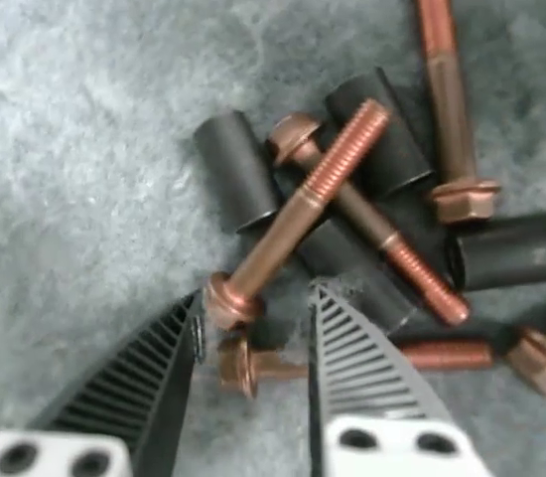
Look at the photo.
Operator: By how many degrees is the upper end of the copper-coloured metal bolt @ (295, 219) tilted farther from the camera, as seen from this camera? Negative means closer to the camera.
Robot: -11
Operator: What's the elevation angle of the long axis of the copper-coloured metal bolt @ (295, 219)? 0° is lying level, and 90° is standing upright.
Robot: 11°
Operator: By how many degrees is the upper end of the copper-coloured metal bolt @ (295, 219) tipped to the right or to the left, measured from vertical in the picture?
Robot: 38° right
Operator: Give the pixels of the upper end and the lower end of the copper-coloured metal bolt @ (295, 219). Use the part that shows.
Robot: (382, 106) and (215, 323)
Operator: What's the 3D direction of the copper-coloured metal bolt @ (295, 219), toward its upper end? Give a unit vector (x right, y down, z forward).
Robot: x=0.59, y=-0.78, z=-0.23
